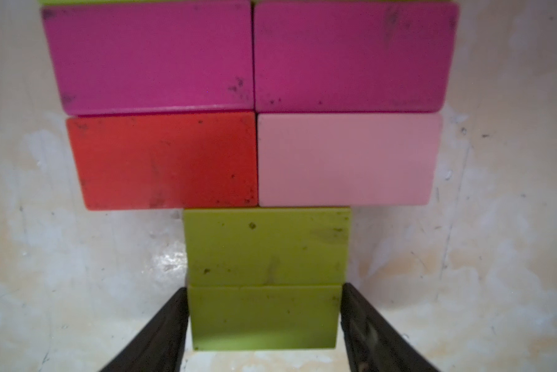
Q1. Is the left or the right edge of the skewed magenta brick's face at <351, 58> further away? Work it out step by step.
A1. Normal (right, down, forward): x=0.09, y=0.26, z=-0.96
Result: Right

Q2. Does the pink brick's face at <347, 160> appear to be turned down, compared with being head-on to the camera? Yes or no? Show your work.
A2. Normal (right, down, forward): x=0.10, y=0.26, z=-0.96
Result: Yes

